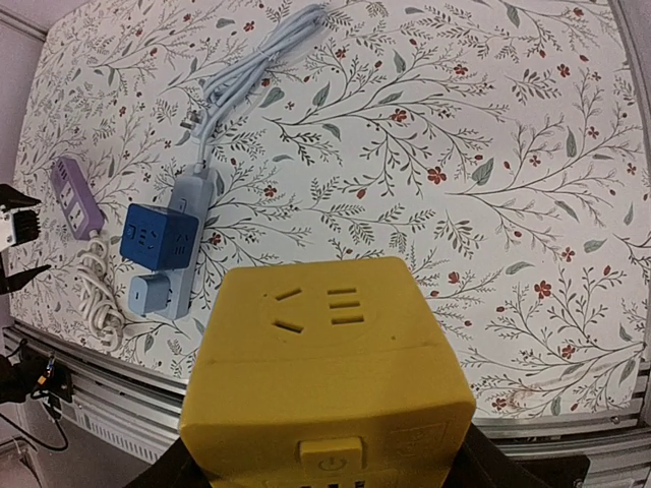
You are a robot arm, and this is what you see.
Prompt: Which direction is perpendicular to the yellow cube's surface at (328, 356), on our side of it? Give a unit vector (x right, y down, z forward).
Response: [-0.05, -0.88, -0.47]

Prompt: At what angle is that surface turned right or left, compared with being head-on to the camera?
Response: 3 deg left

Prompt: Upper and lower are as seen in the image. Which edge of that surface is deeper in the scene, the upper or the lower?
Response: the upper edge

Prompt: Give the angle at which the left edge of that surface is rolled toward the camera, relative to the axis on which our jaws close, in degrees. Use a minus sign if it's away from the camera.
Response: -1

